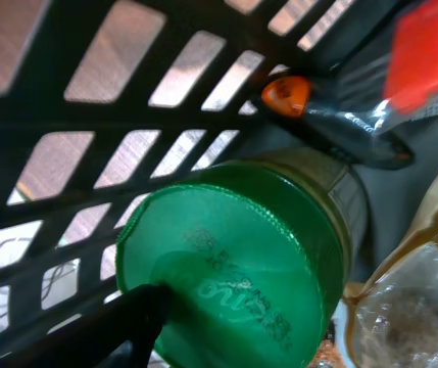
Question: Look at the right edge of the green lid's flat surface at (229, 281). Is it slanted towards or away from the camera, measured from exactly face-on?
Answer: towards

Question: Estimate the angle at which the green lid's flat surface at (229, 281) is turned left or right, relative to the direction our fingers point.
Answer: 13 degrees left

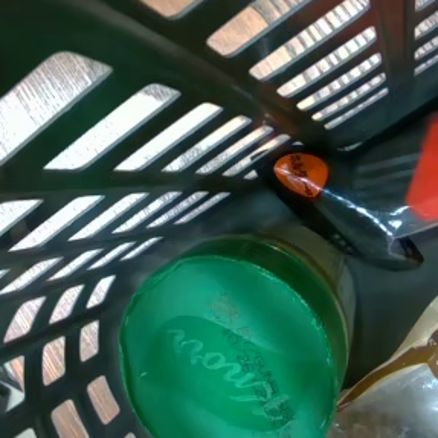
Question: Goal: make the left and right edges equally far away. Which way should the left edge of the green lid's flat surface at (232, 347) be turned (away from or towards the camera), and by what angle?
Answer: turn it 18 degrees towards the camera

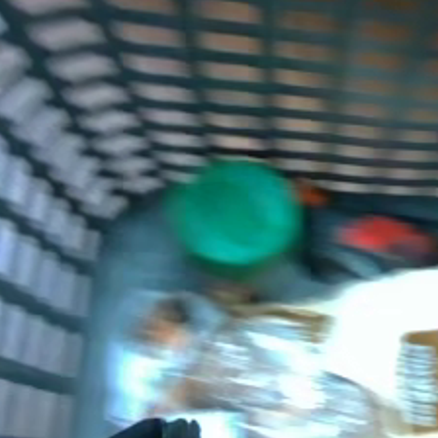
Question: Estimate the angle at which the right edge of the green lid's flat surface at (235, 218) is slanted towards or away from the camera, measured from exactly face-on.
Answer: 5 degrees towards

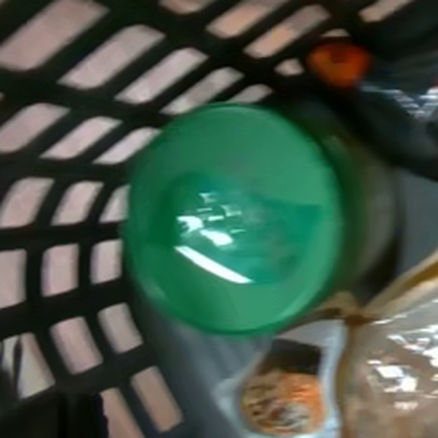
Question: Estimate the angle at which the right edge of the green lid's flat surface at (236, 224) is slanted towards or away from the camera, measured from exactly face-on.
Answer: 26 degrees towards

